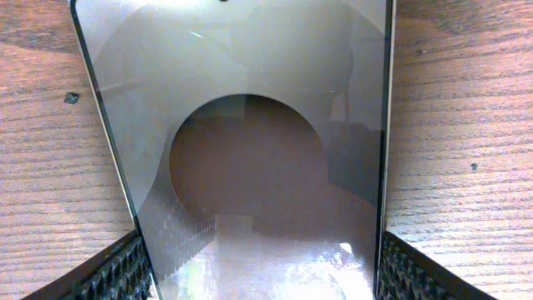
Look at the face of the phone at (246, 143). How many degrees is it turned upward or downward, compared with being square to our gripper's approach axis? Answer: 8 deg up.
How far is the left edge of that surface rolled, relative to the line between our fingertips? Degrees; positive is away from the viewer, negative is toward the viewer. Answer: 1
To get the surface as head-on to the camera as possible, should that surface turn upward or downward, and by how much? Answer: Turn it 17 deg up.
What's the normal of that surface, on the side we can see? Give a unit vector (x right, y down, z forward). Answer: x=-0.03, y=0.31, z=-0.95
